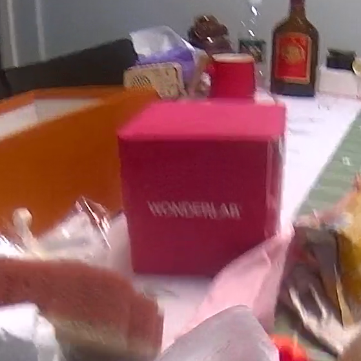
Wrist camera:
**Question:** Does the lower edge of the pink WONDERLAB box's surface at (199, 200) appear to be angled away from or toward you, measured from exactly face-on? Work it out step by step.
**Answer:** Normal (right, down, forward): x=-0.20, y=0.36, z=-0.91
Result: Away.

